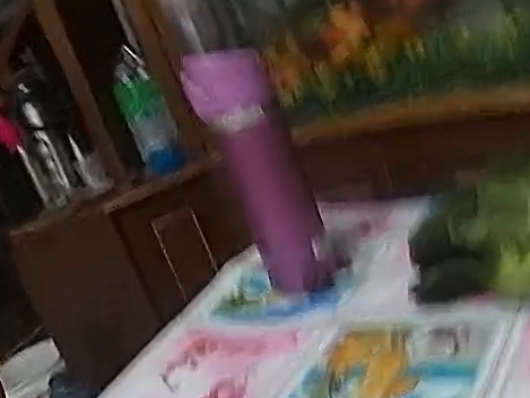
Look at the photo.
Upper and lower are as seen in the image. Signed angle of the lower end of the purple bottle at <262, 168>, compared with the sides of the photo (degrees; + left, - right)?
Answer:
-21
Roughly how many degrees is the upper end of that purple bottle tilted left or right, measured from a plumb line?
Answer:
1 deg left
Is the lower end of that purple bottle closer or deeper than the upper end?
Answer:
deeper
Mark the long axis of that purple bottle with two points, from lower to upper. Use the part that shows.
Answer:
<309, 293> and <214, 45>
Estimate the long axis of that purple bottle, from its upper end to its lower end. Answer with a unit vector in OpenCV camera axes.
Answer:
x=0.34, y=0.91, z=0.24
